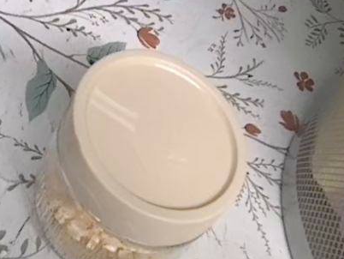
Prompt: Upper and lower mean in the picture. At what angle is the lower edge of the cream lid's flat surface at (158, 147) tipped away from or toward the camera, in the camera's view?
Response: 31° toward the camera.

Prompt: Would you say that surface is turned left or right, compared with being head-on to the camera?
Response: Right.

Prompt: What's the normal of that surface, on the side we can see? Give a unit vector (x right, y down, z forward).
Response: x=0.45, y=-0.49, z=-0.75

